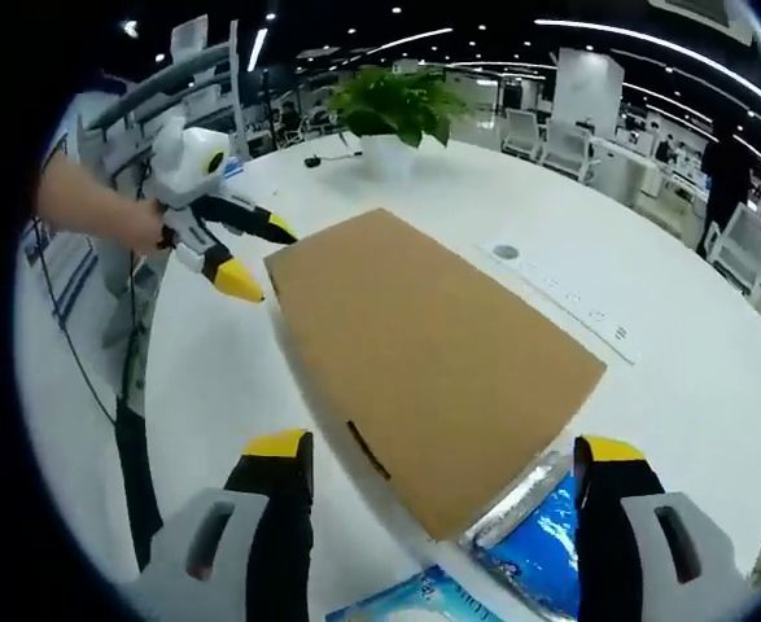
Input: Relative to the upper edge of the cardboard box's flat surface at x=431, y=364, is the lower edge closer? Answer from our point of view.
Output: Yes
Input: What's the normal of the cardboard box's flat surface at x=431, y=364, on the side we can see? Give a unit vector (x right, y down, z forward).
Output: [-0.12, -0.70, -0.70]
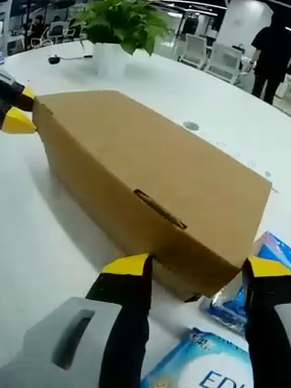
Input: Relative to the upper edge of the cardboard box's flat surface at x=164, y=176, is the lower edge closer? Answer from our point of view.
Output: Yes
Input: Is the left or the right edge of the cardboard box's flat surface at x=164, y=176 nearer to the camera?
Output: The left edge
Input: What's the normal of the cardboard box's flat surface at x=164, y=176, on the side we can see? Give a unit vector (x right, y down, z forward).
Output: [0.22, -0.73, -0.64]
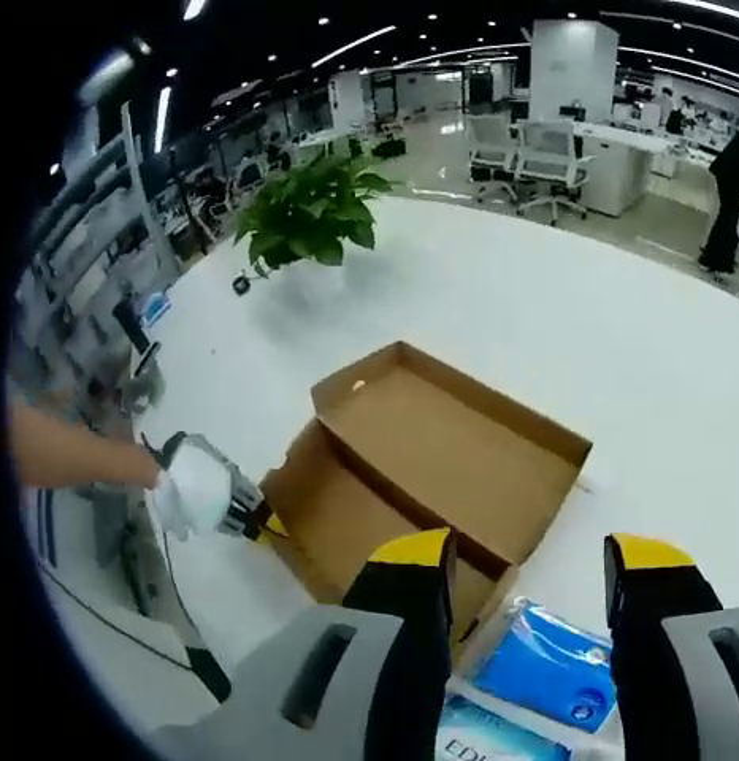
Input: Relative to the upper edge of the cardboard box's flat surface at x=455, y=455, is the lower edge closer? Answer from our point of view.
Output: Yes
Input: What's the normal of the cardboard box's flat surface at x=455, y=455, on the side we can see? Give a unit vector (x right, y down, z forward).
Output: [-0.07, -0.80, -0.59]
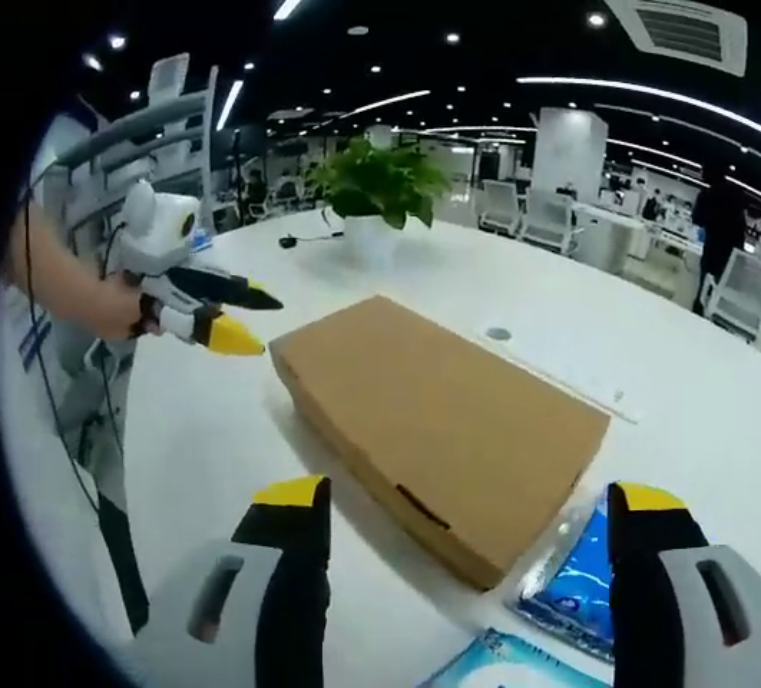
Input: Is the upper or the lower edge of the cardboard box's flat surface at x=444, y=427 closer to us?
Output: The lower edge
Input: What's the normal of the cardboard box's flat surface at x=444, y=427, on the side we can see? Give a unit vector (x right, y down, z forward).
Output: [-0.07, -0.83, -0.55]
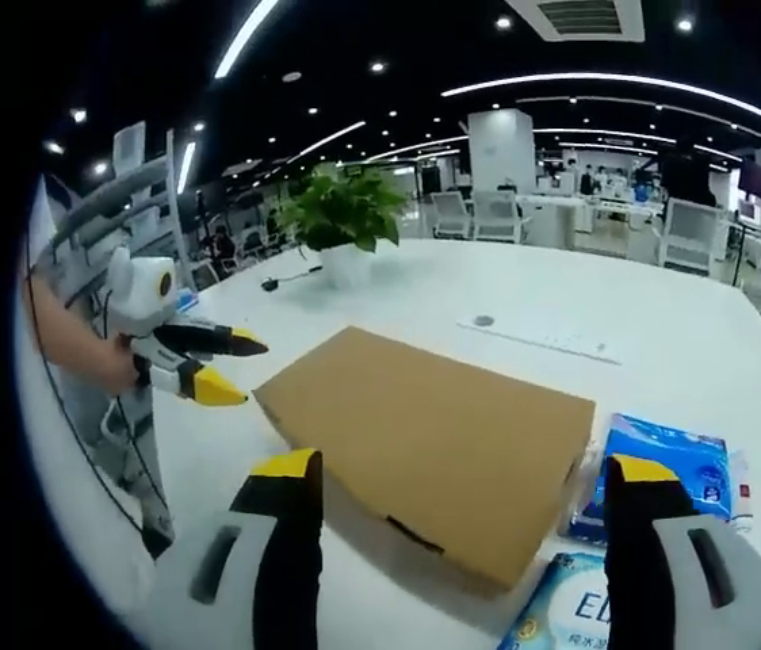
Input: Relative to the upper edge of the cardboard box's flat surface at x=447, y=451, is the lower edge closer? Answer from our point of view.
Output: Yes
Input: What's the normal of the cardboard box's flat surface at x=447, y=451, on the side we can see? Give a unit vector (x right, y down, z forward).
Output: [-0.21, -0.88, -0.44]
